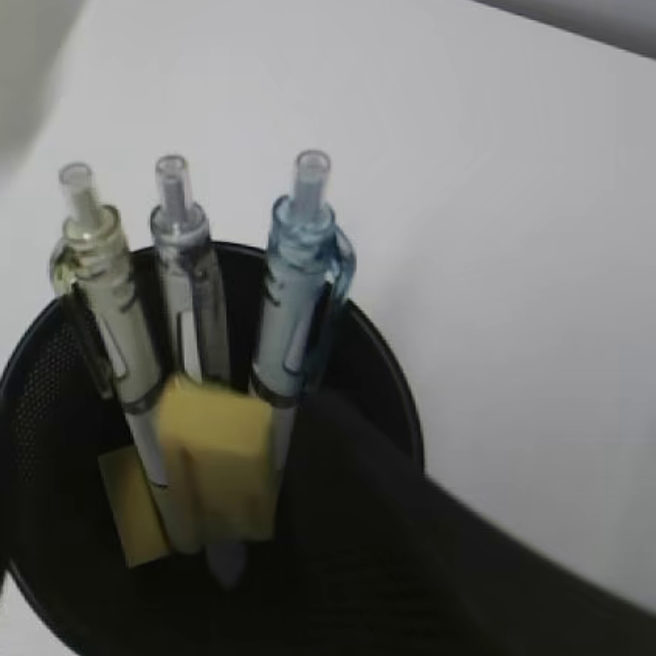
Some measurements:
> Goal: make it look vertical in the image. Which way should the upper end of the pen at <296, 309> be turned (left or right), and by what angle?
Turn it 8 degrees left.
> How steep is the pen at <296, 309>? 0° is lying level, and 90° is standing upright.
62 degrees.
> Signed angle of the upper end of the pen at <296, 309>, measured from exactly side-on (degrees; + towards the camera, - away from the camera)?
53
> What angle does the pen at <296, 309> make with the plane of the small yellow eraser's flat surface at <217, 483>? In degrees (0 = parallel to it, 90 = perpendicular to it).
1 degree.
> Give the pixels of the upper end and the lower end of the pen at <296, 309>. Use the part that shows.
<317, 151> and <275, 468>
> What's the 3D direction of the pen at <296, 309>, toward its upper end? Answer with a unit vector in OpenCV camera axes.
x=0.12, y=-0.62, z=-0.78
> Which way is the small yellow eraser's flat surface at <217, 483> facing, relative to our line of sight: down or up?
Down.
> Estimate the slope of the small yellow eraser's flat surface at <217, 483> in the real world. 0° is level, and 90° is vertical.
64 degrees.
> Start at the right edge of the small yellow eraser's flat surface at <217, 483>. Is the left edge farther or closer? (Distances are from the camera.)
Farther.
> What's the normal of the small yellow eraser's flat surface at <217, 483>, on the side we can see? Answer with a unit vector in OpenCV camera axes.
x=-0.08, y=0.79, z=-0.61
